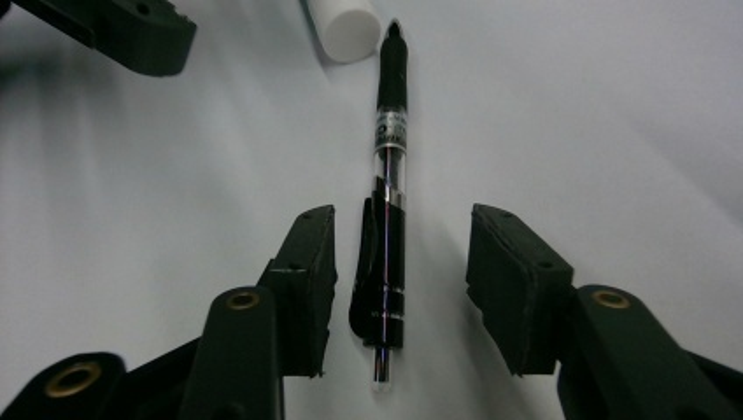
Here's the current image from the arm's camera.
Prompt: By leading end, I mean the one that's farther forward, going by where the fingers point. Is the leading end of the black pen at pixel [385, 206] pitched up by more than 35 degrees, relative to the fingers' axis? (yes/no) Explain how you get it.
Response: Ends: upper [397, 21]; lower [373, 389]
Axis, lower to upper (right, down, forward): [0.07, -0.90, 0.44]
Fingers: [-0.01, -0.31, 0.95]
Result: Yes.

